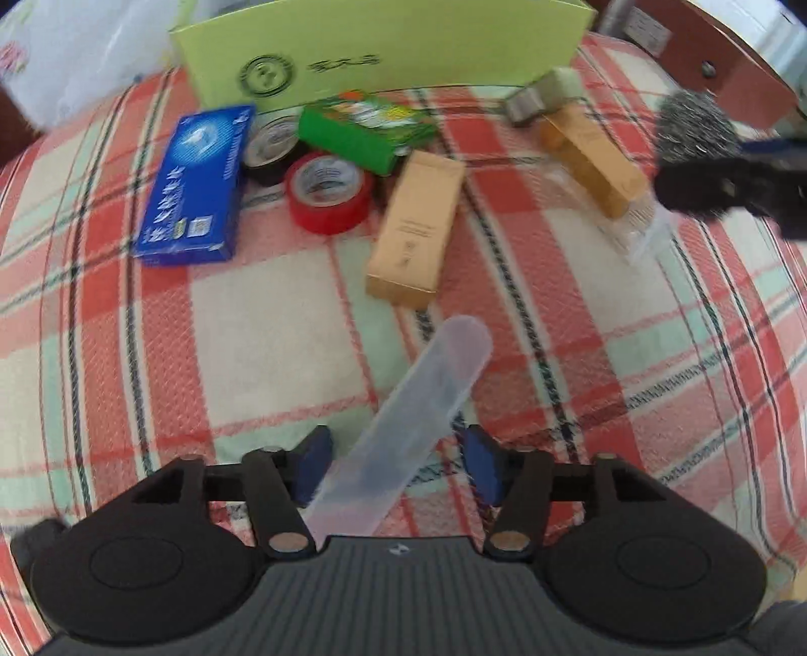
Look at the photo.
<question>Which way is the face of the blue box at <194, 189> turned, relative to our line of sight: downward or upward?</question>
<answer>up</answer>
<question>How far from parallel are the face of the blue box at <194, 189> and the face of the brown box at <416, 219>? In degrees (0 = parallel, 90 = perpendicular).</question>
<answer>2°</answer>
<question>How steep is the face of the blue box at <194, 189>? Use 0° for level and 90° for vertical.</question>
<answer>2°</answer>
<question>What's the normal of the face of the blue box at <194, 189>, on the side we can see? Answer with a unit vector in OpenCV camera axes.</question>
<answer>x=0.11, y=-0.28, z=-0.95</answer>
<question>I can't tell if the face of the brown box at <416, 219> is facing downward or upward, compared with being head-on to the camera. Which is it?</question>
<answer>up</answer>
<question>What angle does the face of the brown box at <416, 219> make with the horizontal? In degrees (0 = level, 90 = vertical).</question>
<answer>0°</answer>
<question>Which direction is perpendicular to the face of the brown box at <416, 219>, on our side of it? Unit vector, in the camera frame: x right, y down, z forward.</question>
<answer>x=0.08, y=-0.31, z=-0.95</answer>
